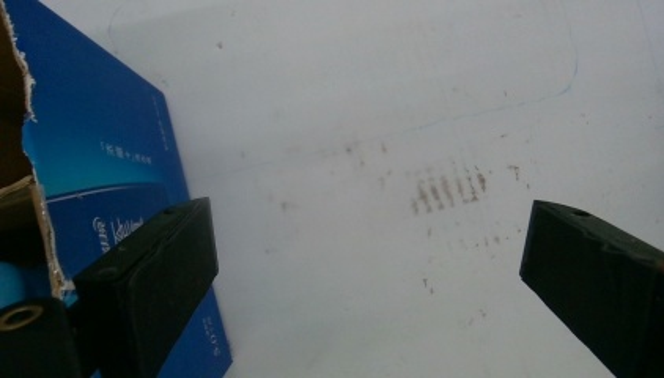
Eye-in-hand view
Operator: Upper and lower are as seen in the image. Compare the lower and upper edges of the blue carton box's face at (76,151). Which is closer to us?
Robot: lower
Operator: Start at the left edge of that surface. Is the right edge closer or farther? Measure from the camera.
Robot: farther
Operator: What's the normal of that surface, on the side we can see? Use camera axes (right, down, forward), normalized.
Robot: [0.97, -0.24, 0.06]
